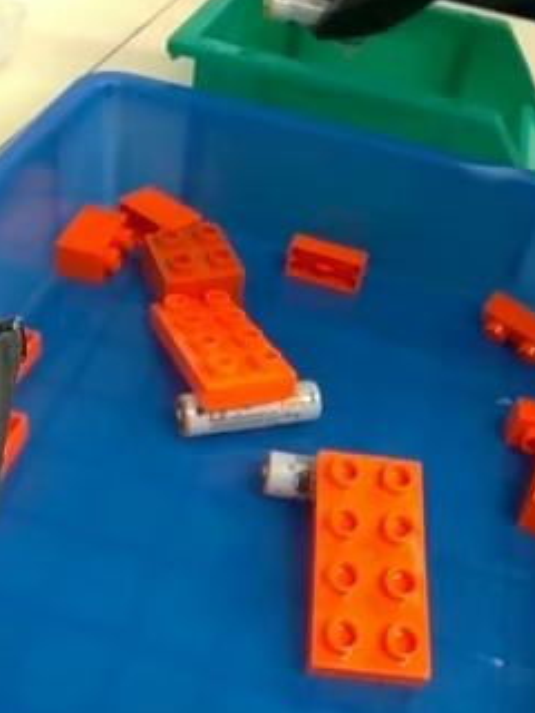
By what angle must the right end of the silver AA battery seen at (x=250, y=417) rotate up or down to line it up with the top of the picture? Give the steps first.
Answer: Ends: right (x=321, y=406); left (x=179, y=428)
Result: Turn it 9 degrees down.
